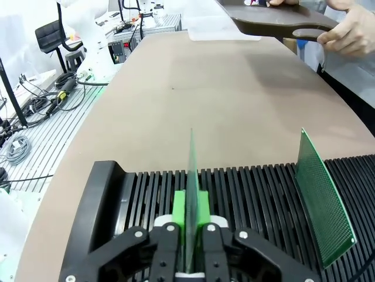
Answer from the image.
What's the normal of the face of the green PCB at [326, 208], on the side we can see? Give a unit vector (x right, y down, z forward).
(-0.96, 0.19, 0.18)

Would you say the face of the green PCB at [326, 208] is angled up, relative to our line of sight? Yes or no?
no

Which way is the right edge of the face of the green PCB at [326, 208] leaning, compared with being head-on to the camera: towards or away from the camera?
towards the camera

